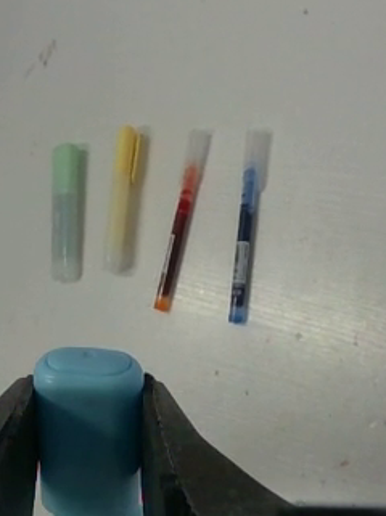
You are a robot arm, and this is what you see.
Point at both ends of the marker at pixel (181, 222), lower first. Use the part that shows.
(161, 311) and (202, 130)

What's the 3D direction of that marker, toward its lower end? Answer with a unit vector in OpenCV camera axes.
x=-0.21, y=0.96, z=-0.17

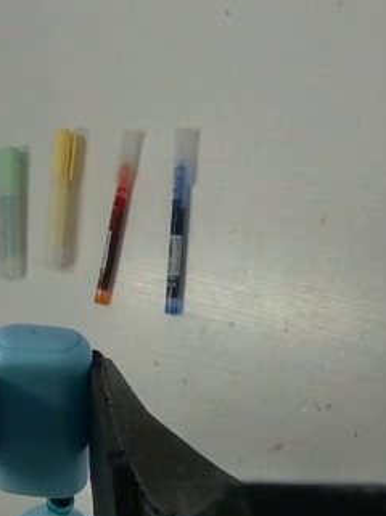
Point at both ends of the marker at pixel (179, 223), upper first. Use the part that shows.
(186, 129) and (172, 314)

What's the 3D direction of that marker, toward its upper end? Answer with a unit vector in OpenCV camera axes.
x=0.07, y=-0.97, z=0.22

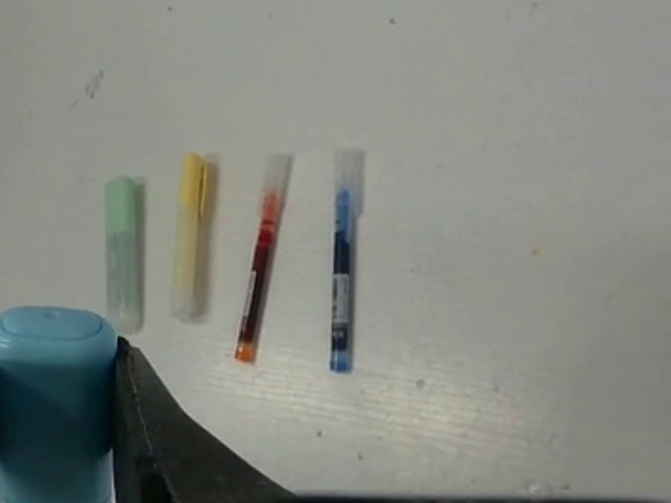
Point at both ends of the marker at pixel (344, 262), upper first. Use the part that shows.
(349, 150) and (339, 372)

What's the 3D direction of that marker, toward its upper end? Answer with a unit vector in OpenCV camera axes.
x=0.04, y=-0.93, z=0.35

